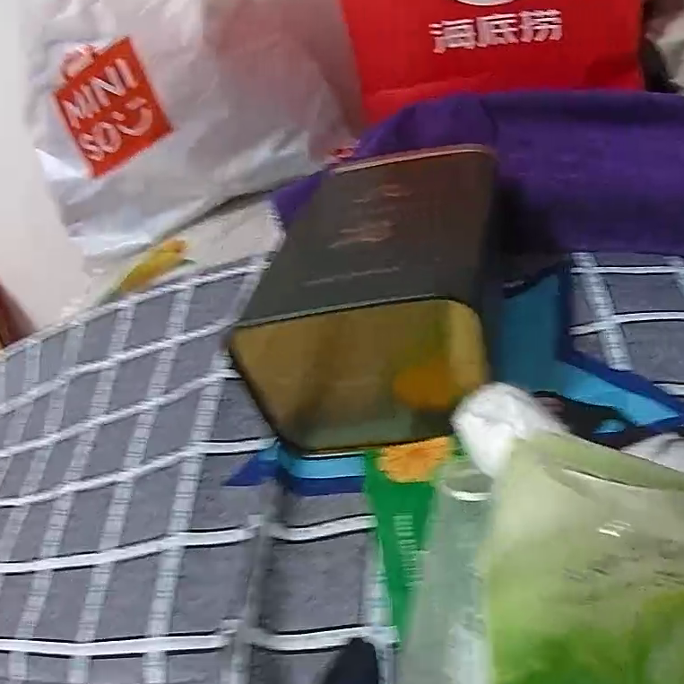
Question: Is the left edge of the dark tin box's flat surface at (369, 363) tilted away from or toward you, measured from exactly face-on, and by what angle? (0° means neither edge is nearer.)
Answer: 14° away from me.

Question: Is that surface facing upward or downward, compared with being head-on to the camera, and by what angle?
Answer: 43° downward.

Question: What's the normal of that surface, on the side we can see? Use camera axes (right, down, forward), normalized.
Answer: x=-0.22, y=0.65, z=-0.73

